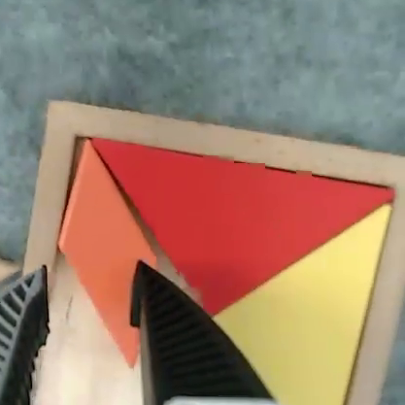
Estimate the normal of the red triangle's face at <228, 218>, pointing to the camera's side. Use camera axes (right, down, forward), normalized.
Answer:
x=0.18, y=0.00, z=-0.98
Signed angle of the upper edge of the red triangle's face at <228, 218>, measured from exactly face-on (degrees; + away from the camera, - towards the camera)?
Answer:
-2
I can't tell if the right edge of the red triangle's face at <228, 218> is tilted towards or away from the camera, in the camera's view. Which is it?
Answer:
away
